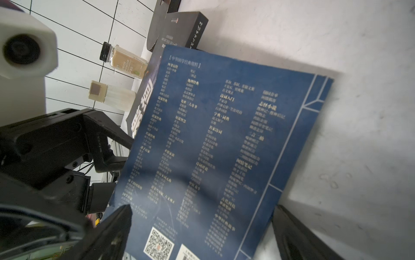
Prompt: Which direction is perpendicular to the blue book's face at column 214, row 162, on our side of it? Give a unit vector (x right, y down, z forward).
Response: (-0.37, -0.08, -0.93)

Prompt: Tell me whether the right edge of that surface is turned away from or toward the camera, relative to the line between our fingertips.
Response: Toward the camera

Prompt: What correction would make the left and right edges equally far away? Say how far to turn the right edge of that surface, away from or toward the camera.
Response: Turn it away from the camera by 19°

